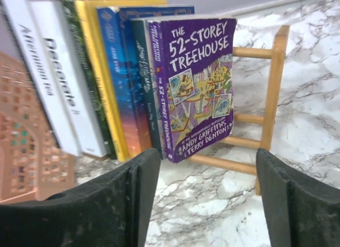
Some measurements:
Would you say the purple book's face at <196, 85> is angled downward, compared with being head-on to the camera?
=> Yes
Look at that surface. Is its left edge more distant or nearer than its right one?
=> Nearer
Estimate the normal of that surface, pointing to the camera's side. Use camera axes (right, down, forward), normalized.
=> x=0.60, y=0.32, z=-0.73
